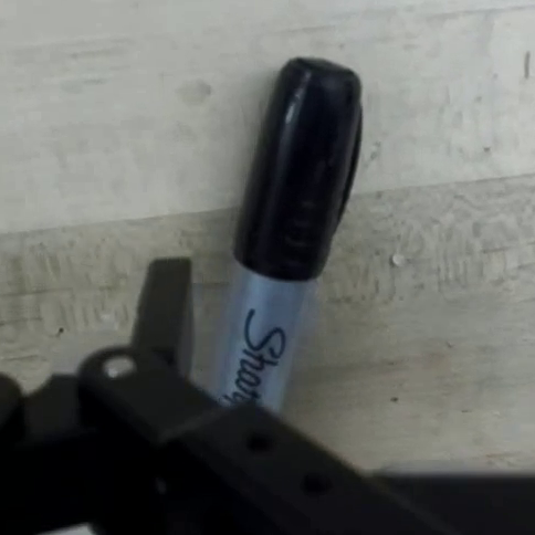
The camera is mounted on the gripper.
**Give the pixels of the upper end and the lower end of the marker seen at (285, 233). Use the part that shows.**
(326, 61) and (244, 408)

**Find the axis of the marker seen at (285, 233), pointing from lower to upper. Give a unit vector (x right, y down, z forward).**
(0.21, -0.90, -0.38)

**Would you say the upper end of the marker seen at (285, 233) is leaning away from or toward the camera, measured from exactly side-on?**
Toward

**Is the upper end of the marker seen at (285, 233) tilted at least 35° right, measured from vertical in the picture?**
No

